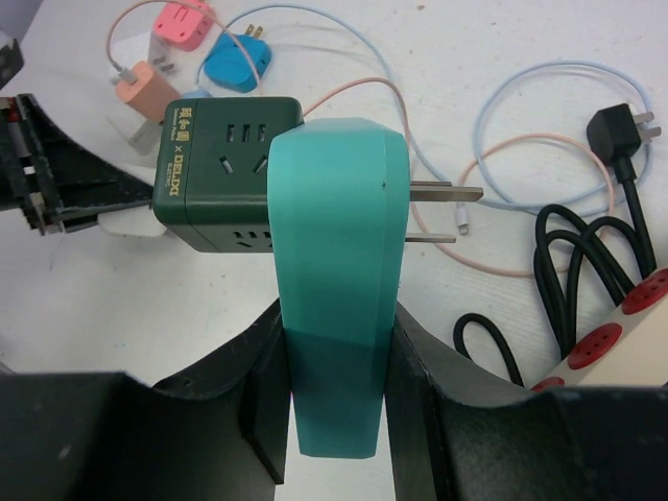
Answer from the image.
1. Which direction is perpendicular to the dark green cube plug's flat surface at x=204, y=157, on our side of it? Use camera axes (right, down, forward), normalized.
[-0.06, -0.26, -0.96]
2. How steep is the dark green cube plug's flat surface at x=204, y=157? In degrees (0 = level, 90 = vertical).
16°
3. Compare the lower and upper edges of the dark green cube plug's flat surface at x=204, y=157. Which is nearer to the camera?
lower
